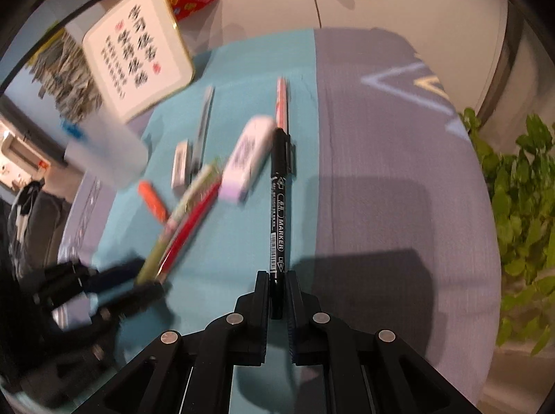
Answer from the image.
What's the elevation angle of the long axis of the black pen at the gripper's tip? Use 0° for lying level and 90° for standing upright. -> 2°
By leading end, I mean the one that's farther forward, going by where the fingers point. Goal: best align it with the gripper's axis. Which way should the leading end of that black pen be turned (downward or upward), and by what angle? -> turn it downward by 57°
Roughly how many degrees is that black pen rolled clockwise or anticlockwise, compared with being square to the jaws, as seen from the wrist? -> clockwise by 2°
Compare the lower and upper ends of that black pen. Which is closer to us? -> the lower end
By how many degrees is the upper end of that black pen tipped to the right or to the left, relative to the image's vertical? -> to the right by 1°
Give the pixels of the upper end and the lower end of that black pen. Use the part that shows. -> (x=280, y=128) and (x=276, y=319)
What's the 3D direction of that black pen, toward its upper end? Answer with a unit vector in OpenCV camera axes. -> [0.02, -0.92, 0.38]
